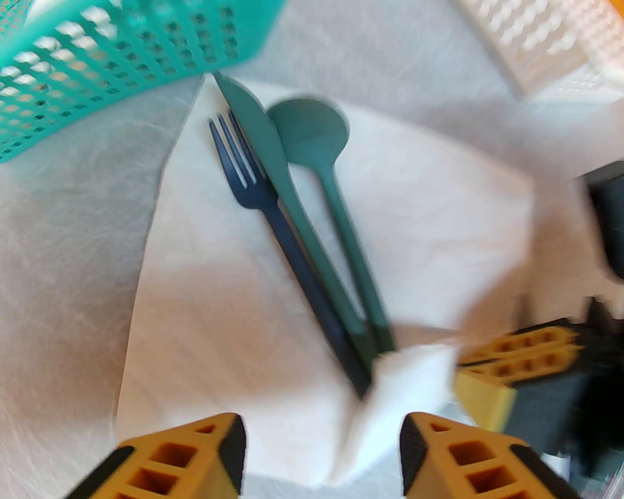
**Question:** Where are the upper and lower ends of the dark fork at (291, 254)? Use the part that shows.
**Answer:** (215, 116) and (371, 391)

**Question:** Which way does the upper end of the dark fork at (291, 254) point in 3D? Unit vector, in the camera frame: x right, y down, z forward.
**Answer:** (-0.50, -0.87, 0.05)

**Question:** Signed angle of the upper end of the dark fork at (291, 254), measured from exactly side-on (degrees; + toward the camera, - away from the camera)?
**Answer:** -5

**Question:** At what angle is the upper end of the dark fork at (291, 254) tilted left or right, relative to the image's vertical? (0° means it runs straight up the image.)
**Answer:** left by 30 deg

